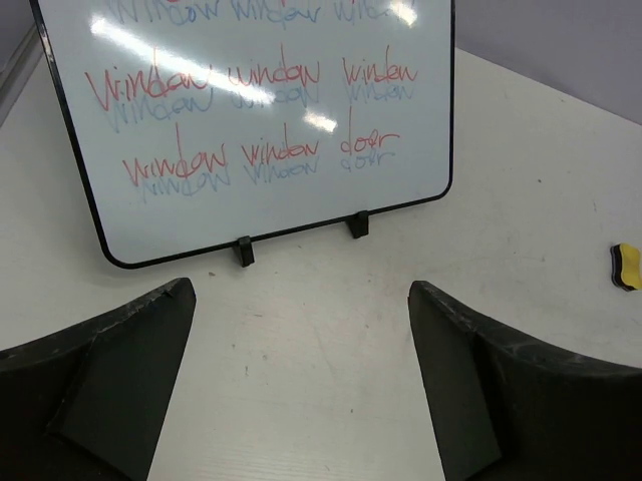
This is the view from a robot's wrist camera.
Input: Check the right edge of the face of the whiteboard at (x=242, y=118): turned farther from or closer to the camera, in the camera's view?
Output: farther from the camera
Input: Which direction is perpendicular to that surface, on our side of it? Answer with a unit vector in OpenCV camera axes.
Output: (0.43, 0.27, -0.86)
